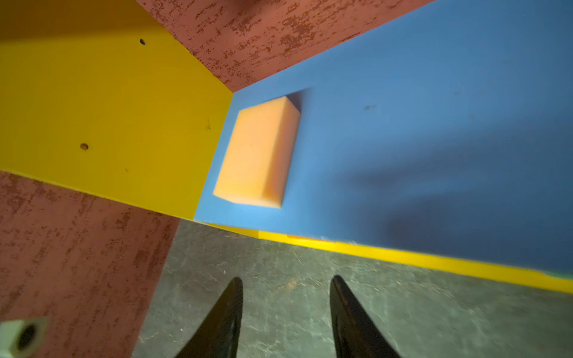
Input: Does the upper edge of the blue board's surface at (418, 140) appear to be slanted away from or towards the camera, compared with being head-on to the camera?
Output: Away
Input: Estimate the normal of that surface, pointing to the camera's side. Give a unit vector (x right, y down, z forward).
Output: (-0.55, -0.36, -0.75)
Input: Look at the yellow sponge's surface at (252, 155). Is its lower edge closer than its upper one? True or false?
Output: True
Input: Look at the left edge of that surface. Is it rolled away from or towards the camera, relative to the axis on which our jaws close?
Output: Away
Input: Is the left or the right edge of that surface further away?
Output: Left
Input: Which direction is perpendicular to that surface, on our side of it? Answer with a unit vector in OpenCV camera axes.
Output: (-0.55, -0.36, -0.75)
